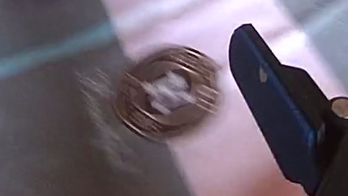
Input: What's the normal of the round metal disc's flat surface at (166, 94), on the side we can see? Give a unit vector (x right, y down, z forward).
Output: [-0.08, -0.30, -0.95]
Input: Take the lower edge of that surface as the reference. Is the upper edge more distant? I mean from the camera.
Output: Yes.
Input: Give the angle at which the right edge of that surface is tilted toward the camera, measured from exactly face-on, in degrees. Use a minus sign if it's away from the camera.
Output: 6
